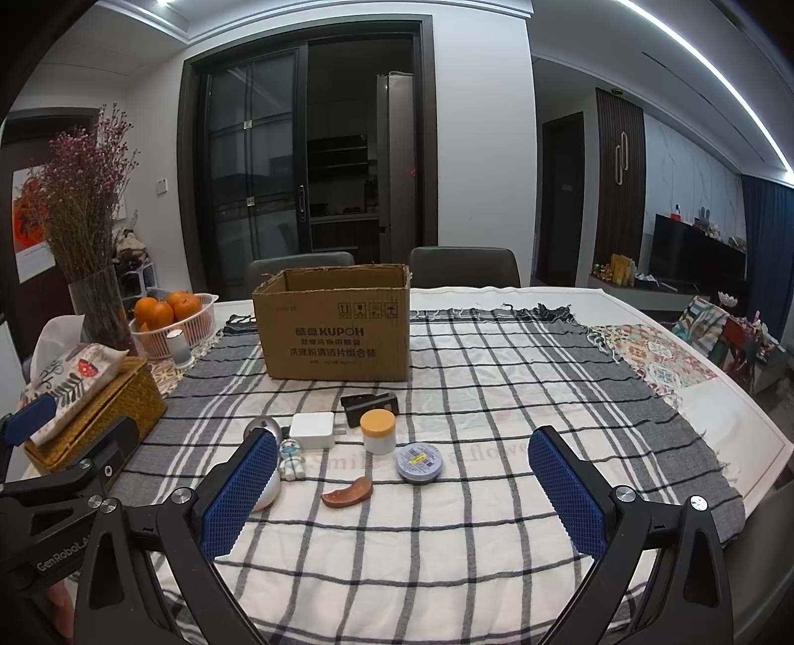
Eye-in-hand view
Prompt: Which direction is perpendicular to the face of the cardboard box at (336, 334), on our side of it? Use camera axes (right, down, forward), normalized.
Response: [-0.04, 0.42, -0.91]

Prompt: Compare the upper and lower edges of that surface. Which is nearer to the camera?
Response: the upper edge

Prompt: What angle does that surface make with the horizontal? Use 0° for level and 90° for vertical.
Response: 89 degrees

